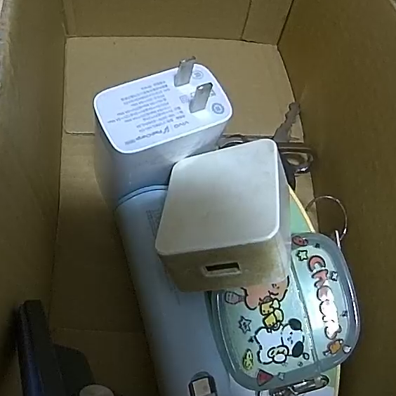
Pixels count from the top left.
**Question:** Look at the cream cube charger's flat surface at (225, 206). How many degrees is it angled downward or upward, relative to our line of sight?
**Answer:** 41° up

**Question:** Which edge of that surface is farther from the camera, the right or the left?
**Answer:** Left

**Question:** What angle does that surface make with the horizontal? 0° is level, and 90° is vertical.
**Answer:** 29°

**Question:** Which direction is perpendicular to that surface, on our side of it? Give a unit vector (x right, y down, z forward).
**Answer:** (-0.30, -0.64, -0.71)

